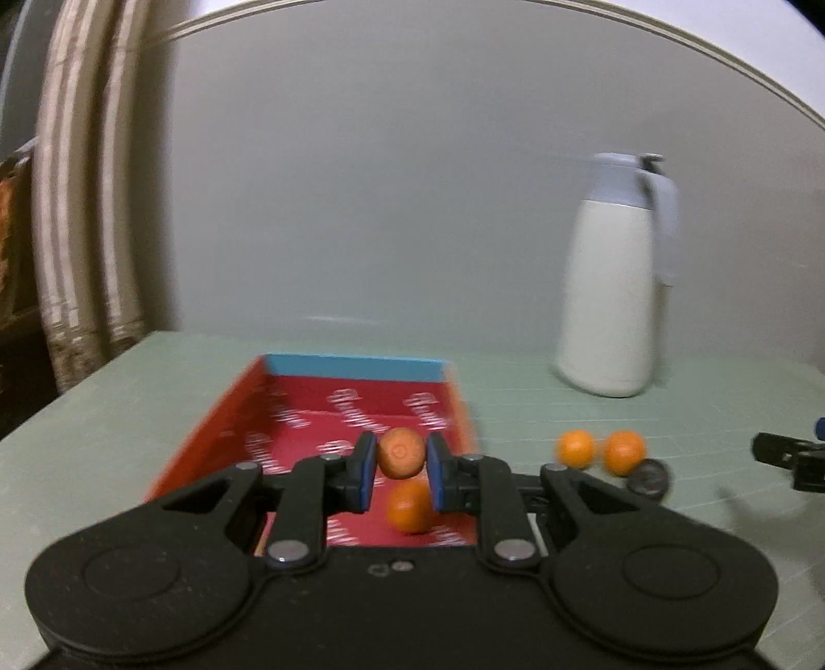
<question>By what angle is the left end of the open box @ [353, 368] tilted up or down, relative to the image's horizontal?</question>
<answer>3° up.</answer>
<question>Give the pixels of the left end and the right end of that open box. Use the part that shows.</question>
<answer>[263, 363] and [443, 371]</answer>
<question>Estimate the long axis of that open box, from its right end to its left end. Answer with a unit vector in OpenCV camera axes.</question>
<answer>(-1.00, -0.04, 0.00)</answer>
